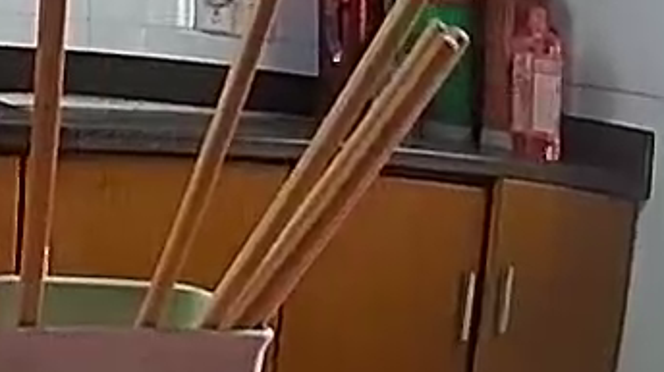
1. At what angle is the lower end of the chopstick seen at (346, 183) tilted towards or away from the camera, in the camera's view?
3 degrees away.
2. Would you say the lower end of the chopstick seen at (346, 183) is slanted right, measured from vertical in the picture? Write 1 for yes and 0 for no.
0
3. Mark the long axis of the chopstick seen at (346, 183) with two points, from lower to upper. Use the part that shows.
(232, 340) and (452, 25)
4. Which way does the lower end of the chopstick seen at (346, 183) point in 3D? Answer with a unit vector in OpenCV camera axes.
(-0.60, 0.80, 0.06)
